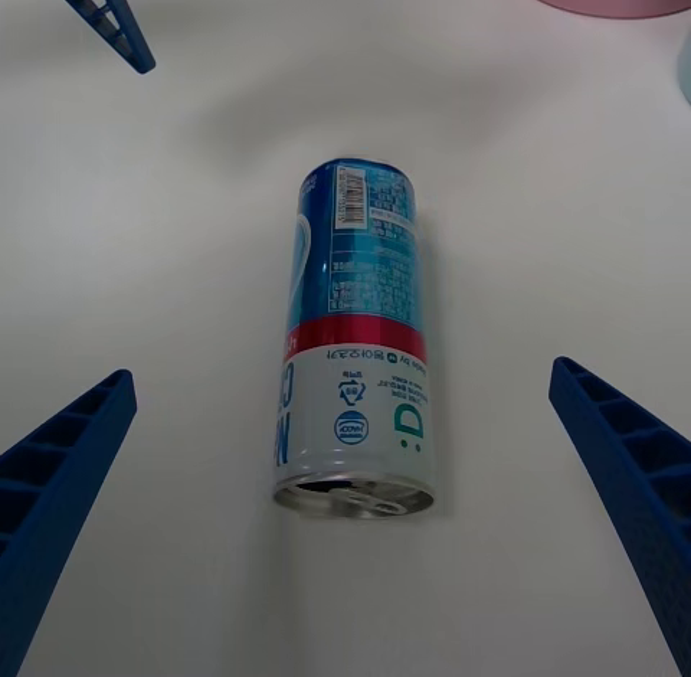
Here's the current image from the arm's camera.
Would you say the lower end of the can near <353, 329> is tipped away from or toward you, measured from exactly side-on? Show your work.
Ends: lower <346, 517>; upper <359, 159>
Axis, upper to lower (right, down, forward): x=-0.04, y=0.90, z=-0.44
Result: toward
